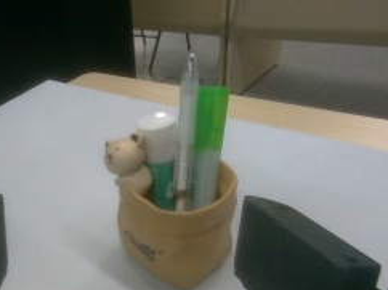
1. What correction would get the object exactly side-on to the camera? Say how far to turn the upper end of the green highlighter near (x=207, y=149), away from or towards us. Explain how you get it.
Ends: upper (x=215, y=87); lower (x=200, y=209)
Axis, lower to upper (right, down, forward): [0.09, -0.99, -0.06]
Result: turn it away from us by 4°
